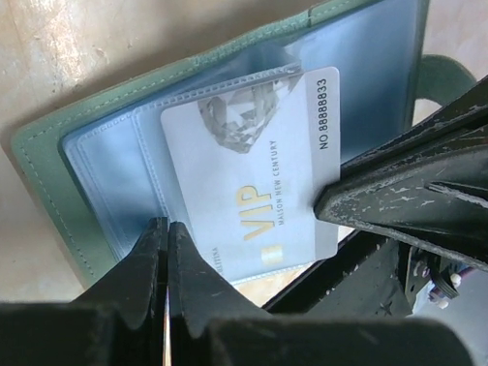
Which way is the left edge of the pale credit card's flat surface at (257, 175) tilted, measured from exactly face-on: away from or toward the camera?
toward
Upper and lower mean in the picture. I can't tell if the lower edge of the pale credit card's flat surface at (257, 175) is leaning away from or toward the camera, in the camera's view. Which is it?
away
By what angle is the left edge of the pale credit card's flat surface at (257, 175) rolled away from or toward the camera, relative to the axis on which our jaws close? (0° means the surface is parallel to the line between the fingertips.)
toward by 4°
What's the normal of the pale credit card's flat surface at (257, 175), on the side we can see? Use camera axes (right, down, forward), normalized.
x=0.23, y=0.53, z=-0.82
